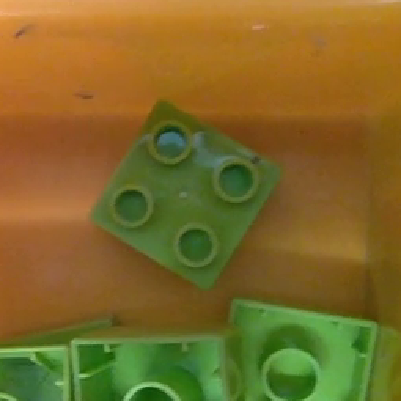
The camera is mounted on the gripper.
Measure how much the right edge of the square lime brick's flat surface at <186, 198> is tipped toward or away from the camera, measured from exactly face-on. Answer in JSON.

{"direction": "toward", "degrees": 1}

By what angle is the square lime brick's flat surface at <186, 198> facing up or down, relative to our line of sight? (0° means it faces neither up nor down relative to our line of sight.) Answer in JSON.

{"direction": "up", "degrees": 3}

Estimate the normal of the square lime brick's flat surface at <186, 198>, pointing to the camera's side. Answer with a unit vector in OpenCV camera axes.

(0.00, -0.06, -1.00)

